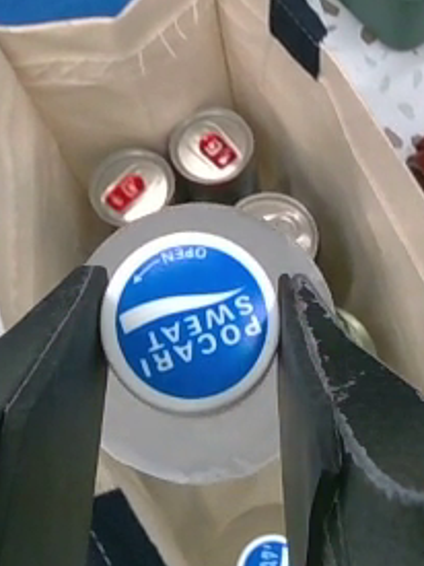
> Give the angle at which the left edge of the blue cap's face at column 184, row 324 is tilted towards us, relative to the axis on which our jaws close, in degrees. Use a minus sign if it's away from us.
2
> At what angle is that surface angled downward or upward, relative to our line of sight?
Downward by 5 degrees
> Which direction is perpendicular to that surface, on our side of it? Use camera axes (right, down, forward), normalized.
(0.01, 0.05, -1.00)
